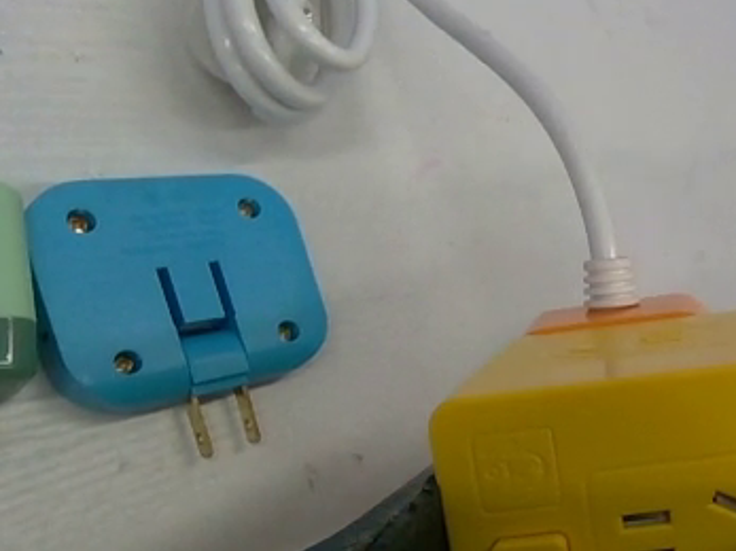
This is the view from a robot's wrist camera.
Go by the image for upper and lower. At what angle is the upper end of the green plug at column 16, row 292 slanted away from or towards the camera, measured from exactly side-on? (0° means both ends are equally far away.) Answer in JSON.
{"direction": "away", "degrees": 19}
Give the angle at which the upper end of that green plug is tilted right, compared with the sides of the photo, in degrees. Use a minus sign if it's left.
-3
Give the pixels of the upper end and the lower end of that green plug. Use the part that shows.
column 10, row 185 and column 22, row 398
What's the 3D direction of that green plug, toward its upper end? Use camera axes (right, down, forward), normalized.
[-0.11, -0.94, 0.32]
